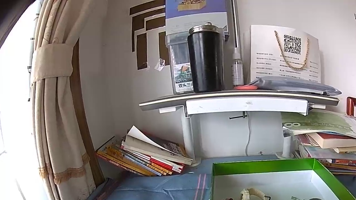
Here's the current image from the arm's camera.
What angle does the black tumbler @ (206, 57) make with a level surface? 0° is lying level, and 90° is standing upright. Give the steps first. Ends: upper (203, 23); lower (209, 91)
Axis, lower to upper (right, down, forward): x=-0.16, y=-0.98, z=-0.09
Up: x=-0.14, y=-0.99, z=-0.06
Result: 88°.
